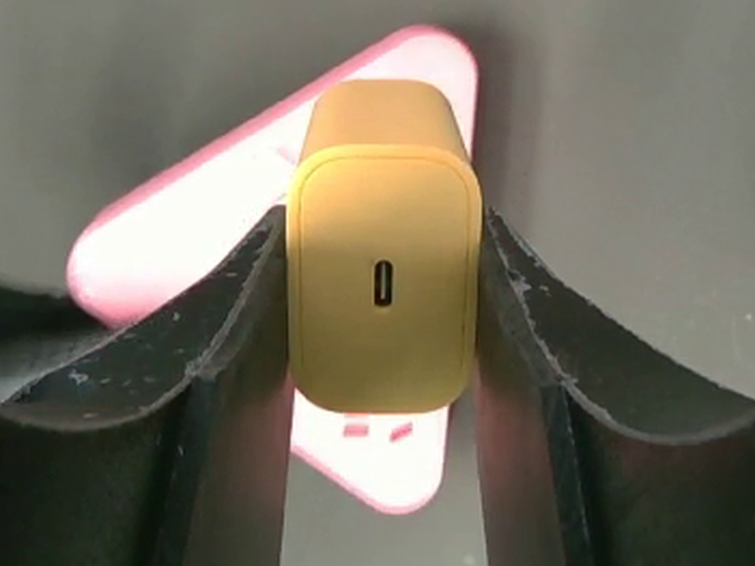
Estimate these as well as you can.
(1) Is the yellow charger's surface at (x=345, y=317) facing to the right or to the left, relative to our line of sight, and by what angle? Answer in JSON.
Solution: {"direction": "left", "degrees": 3}
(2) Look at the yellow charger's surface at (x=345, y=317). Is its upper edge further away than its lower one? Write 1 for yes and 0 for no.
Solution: 0
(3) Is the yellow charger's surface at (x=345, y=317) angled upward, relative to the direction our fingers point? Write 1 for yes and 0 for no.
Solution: 1
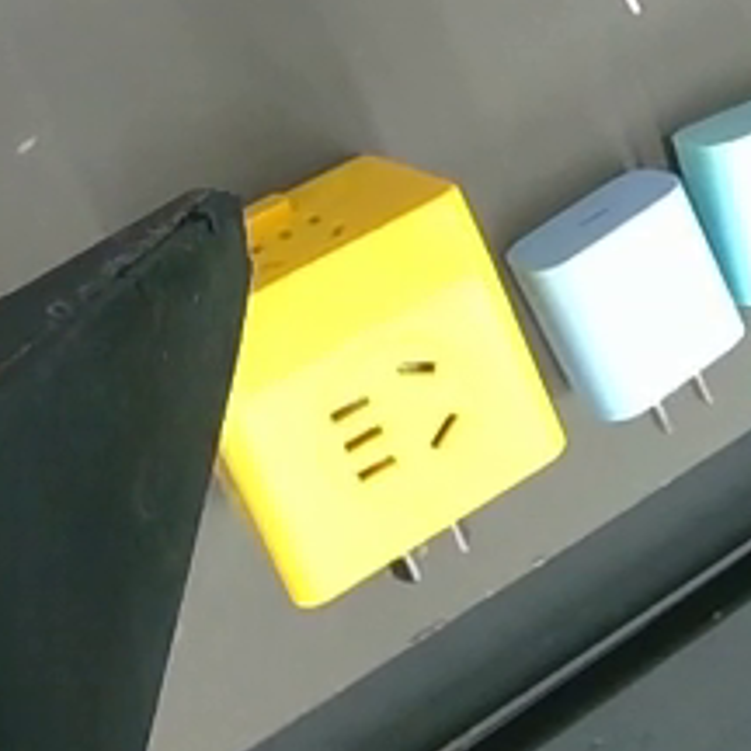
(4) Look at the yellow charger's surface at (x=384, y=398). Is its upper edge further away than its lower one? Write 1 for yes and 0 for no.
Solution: 0
